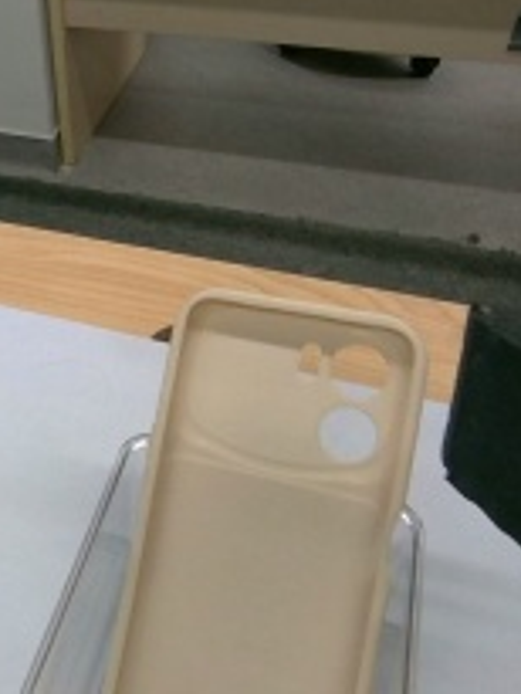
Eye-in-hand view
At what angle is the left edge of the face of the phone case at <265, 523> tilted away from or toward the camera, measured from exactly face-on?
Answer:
0°
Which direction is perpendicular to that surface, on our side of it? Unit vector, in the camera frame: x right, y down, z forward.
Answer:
(0.00, -0.13, -0.99)
